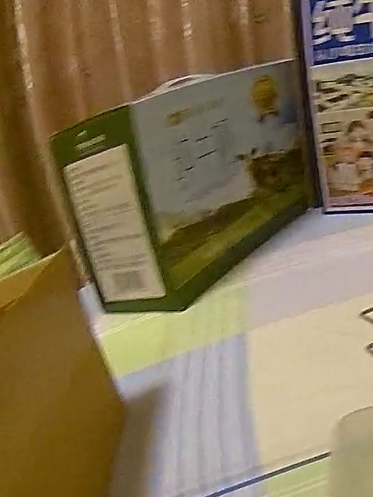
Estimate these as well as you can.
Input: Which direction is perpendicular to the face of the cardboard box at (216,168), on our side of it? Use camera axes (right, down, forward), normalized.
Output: x=0.74, y=-0.04, z=-0.67
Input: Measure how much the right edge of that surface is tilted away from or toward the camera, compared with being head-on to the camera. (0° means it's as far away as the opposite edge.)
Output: away from the camera by 51°
